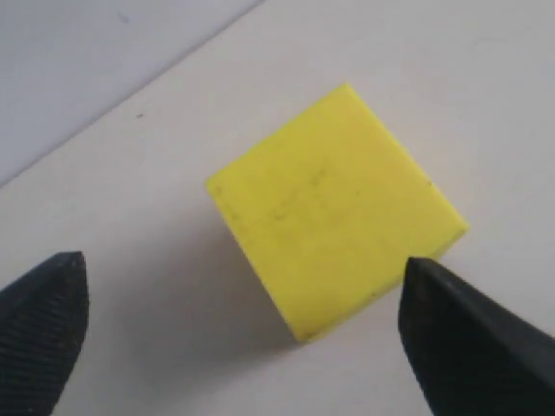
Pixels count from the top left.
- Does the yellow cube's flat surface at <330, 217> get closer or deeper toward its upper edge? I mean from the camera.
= Deeper
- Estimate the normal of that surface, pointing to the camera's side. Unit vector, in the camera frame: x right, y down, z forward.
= x=-0.19, y=-0.24, z=-0.95
